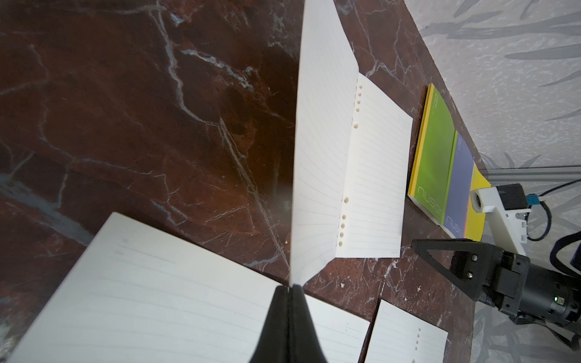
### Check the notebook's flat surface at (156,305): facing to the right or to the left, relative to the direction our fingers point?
to the right

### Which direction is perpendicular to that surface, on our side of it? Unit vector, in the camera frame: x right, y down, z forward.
[0.59, -0.02, -0.80]

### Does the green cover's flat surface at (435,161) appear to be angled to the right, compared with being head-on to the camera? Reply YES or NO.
YES

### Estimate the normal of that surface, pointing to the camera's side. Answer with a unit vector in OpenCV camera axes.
[0.60, 0.00, -0.80]

